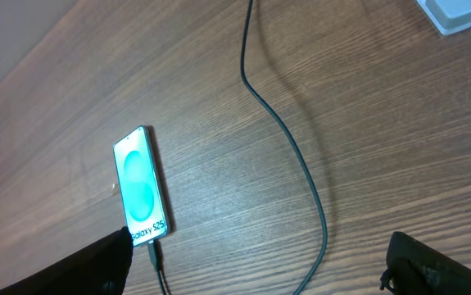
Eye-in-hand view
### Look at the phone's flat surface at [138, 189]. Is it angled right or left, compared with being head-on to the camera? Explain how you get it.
Normal (right, down, forward): [-0.55, -0.12, -0.82]
Result: Left.

